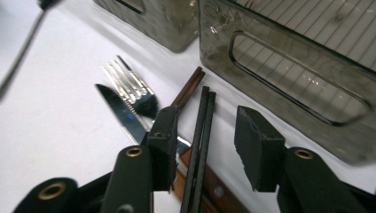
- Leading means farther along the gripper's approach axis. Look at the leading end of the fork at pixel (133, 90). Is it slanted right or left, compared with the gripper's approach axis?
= Left.
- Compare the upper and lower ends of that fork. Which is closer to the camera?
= Lower.
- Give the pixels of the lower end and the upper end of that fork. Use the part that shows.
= (156, 117) and (108, 61)
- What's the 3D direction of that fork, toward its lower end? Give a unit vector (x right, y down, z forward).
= x=0.64, y=0.65, z=-0.40
